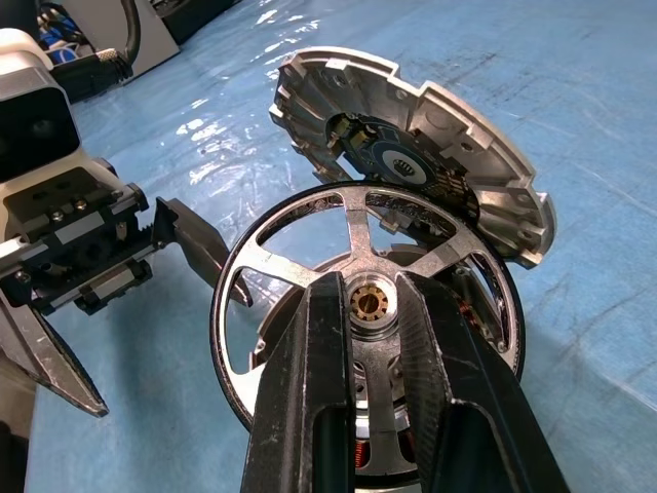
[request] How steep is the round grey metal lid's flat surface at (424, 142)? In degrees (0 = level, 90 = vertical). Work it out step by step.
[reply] Normal (right, down, forward): x=-0.65, y=0.73, z=-0.22
Up: x=-0.32, y=-0.68, z=-0.66
Result: 81 degrees.
